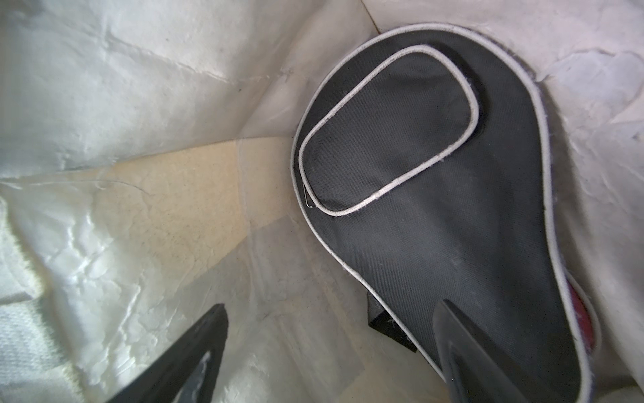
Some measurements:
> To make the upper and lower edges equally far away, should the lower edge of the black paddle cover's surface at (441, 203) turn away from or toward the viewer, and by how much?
Turn it 6° toward the viewer
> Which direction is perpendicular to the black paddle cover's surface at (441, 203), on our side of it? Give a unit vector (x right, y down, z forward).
(-0.51, 0.09, -0.86)
